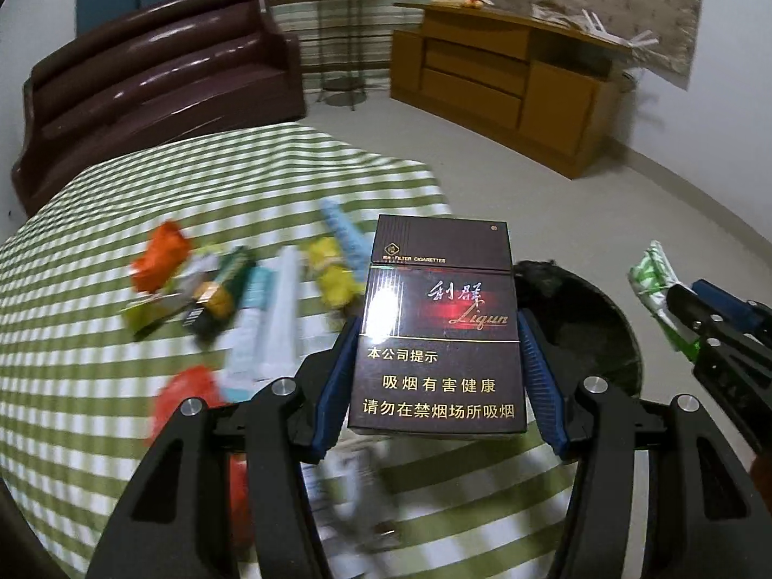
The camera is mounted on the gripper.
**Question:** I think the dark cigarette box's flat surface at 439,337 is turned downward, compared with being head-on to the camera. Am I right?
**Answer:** no

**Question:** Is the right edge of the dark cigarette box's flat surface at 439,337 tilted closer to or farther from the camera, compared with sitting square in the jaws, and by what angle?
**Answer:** farther by 3 deg

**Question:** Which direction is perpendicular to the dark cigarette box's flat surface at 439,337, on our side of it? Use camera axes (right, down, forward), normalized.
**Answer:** [-0.07, -0.49, -0.87]

